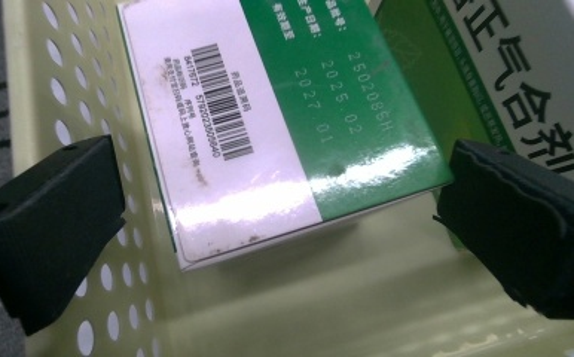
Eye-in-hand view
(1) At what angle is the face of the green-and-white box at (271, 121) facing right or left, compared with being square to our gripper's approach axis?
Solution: right by 2 deg
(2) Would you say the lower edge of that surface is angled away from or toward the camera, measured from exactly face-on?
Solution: toward the camera
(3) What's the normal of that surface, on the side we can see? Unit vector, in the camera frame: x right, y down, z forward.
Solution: (0.11, -0.24, -0.96)
